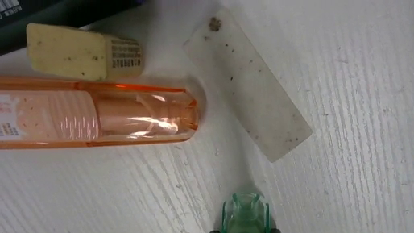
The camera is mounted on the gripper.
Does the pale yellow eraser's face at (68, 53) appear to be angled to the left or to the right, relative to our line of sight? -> left
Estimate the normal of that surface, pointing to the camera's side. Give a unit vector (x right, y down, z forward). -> [-0.14, 0.19, -0.97]
